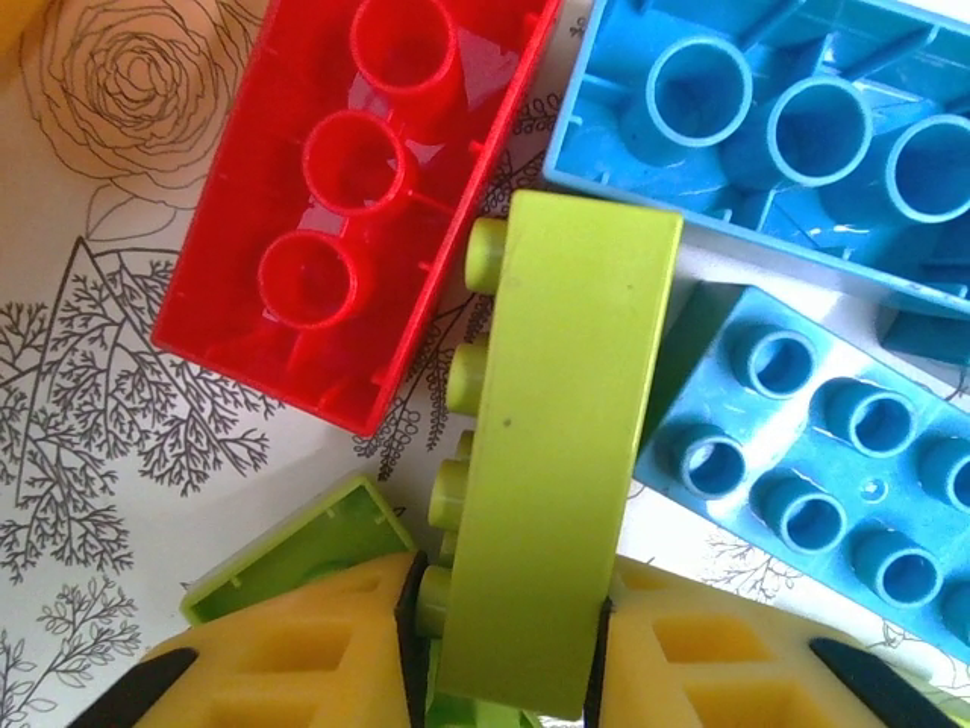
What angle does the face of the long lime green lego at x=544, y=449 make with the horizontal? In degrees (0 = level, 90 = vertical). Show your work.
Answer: Normal (right, down, forward): x=-0.05, y=0.17, z=-0.98
Up: x=-0.02, y=0.16, z=-0.99
Result: 2°
